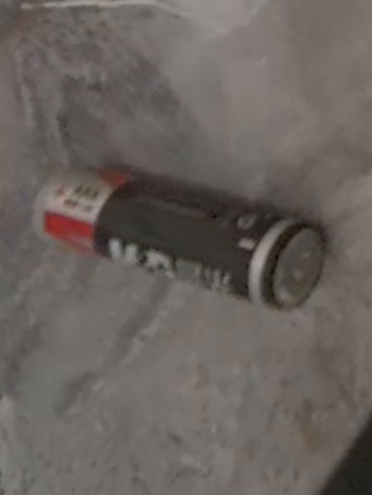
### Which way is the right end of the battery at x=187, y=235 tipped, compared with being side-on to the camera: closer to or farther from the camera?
closer to the camera

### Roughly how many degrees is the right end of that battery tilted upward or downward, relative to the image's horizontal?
downward by 18 degrees

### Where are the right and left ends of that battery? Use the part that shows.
x=318, y=278 and x=45, y=189

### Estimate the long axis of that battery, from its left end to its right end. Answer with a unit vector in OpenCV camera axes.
[0.70, 0.29, -0.66]

